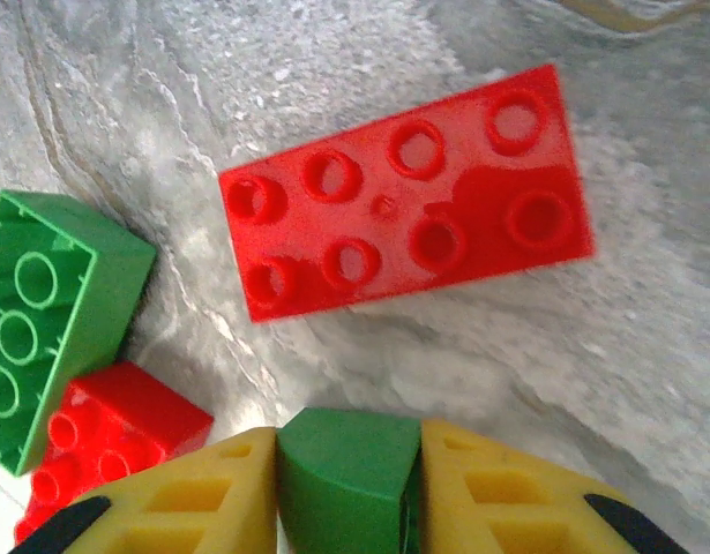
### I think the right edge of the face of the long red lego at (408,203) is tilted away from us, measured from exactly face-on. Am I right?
No.

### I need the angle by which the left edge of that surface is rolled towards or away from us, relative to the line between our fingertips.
18° away from us.

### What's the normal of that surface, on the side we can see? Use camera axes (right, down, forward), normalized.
(-0.28, 0.10, -0.95)

